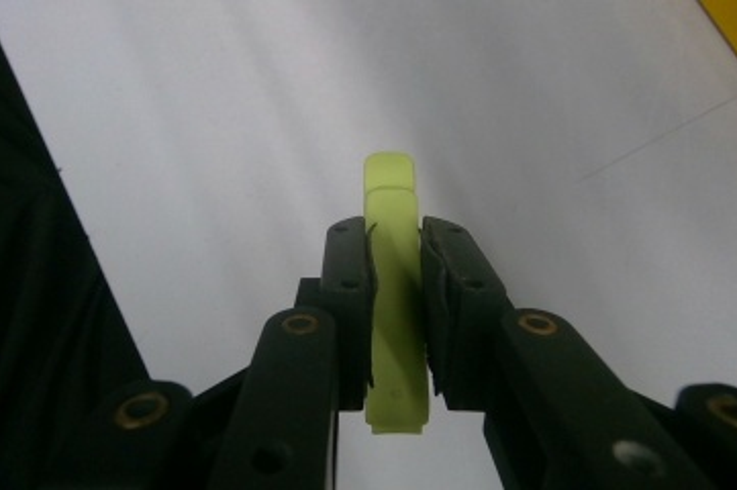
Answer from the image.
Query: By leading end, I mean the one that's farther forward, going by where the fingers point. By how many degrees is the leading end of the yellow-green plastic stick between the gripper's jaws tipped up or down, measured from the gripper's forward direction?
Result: Up by 52 degrees.
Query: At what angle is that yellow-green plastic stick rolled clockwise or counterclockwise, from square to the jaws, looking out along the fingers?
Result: Counterclockwise by 2 degrees.
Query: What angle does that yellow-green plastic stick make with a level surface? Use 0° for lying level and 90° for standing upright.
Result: 15 degrees.
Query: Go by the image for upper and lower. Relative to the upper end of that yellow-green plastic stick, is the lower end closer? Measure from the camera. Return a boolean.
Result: True
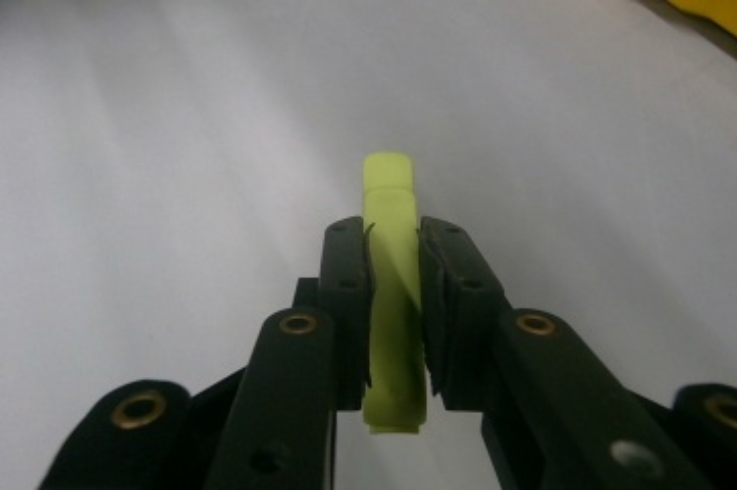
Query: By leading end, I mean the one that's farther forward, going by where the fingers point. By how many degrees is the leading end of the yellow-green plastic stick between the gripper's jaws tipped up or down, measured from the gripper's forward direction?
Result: Up by 41 degrees.
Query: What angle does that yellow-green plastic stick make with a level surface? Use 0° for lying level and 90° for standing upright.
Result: 6 degrees.
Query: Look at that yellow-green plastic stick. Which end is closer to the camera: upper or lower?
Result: Lower.
